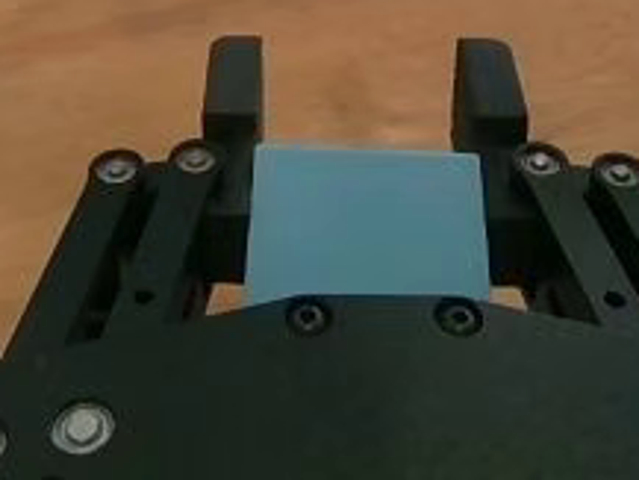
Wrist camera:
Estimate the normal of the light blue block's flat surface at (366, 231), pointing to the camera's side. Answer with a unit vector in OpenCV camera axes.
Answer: [0.01, -0.53, -0.85]
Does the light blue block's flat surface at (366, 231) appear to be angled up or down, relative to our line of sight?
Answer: up
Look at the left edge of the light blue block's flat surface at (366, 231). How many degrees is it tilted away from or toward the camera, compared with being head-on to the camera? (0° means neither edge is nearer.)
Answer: toward by 3°
